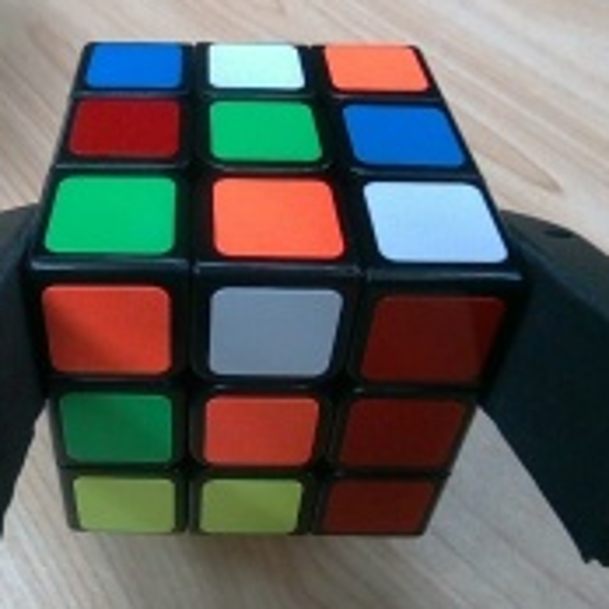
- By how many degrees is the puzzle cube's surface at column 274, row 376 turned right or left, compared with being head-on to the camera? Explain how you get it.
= Normal (right, down, forward): x=0.09, y=0.67, z=-0.74
Result: right by 5°
